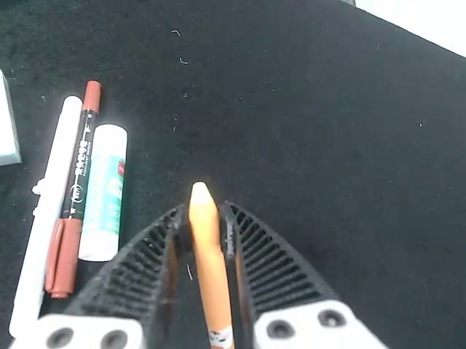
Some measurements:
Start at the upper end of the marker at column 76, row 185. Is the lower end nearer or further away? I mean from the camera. Nearer.
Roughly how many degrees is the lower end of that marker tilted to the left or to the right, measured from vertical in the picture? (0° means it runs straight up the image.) Left by 10 deg.
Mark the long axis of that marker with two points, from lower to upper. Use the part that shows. column 56, row 297 and column 95, row 81
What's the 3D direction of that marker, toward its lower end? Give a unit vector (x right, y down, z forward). [0.05, 0.89, -0.45]
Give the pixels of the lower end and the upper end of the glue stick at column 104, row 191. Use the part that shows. column 98, row 261 and column 109, row 124
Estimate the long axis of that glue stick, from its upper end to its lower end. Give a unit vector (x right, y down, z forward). [0.10, 0.90, -0.42]
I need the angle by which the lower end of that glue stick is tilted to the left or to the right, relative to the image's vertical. Left by 4 deg.
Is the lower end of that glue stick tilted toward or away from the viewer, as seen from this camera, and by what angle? Toward by 23 deg.
